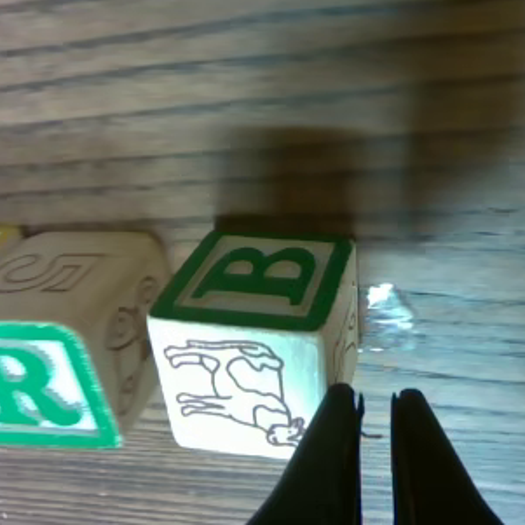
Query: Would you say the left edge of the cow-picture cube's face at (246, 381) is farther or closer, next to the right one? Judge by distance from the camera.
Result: farther
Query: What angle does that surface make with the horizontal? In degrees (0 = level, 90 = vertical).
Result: 3°
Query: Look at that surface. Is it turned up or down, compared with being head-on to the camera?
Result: down
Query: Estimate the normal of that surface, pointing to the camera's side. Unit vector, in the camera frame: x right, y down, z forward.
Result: x=-0.30, y=0.50, z=-0.82
